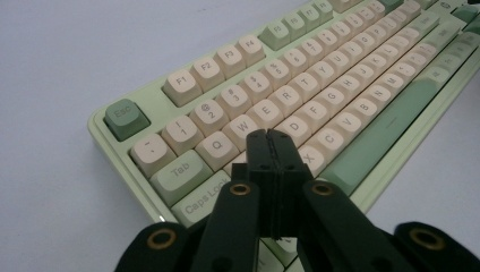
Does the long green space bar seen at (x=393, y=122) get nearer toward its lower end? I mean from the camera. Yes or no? Yes.
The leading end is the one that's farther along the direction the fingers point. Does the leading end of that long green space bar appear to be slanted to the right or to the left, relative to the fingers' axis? Right.
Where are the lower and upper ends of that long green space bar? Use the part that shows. (x=333, y=188) and (x=473, y=33)
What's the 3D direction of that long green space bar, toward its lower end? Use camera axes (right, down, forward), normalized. [-0.73, 0.55, -0.41]
